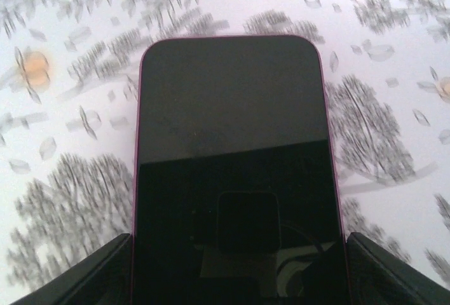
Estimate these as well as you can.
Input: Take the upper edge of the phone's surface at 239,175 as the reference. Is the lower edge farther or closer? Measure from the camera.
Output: Closer
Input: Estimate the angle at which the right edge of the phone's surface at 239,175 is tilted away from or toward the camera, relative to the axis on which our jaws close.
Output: Away by 3°
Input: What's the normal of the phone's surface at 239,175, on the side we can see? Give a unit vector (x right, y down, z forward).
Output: (-0.04, -0.24, -0.97)
